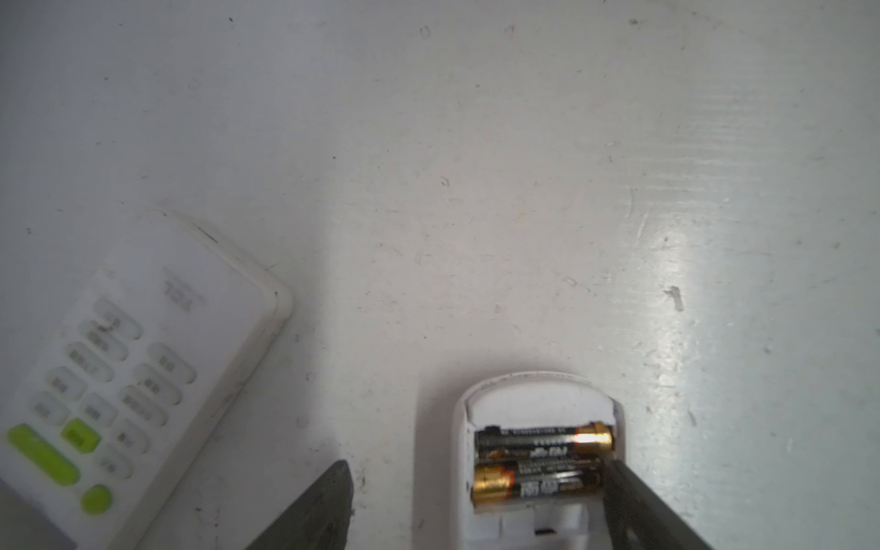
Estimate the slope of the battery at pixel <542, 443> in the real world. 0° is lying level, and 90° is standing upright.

4°

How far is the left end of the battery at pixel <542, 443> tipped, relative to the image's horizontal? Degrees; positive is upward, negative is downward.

-2

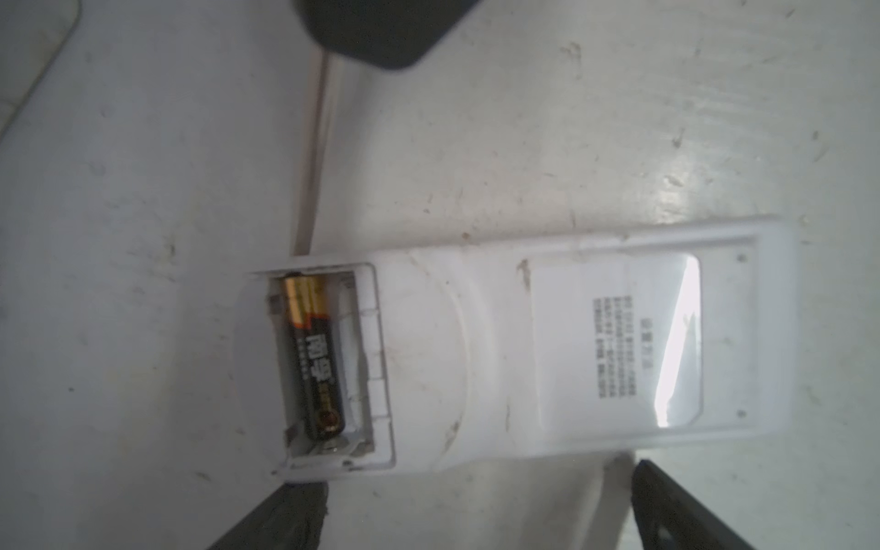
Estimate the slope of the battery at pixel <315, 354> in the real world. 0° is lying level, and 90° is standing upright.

0°

